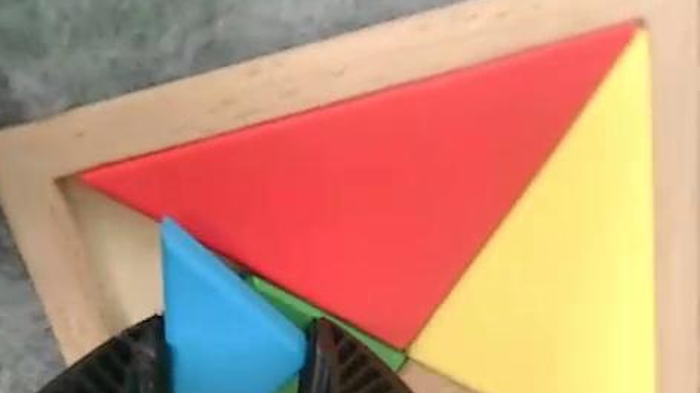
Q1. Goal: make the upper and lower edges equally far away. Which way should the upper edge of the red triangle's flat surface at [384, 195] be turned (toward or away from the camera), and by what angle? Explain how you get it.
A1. Normal (right, down, forward): (0.26, 0.29, -0.92)
Result: turn it away from the camera by 18°

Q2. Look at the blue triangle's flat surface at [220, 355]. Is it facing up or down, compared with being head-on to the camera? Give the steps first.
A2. Normal (right, down, forward): (0.07, 0.32, -0.94)
Result: down

